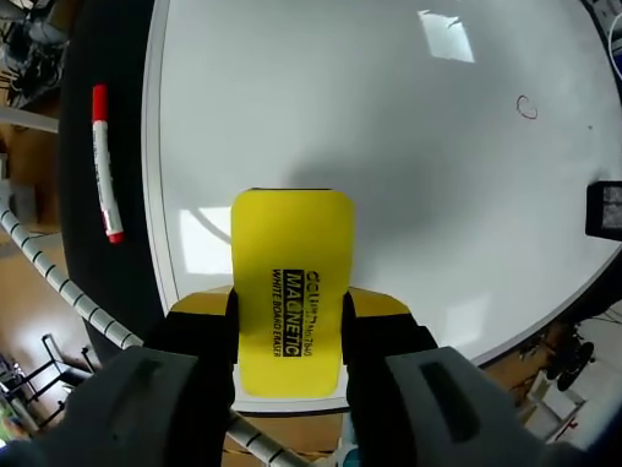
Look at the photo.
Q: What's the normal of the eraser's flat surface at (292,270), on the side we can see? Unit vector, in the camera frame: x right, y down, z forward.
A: x=0.07, y=0.14, z=-0.99
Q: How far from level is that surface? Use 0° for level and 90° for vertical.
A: 3°
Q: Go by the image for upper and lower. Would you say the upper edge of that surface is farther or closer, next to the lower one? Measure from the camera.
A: closer
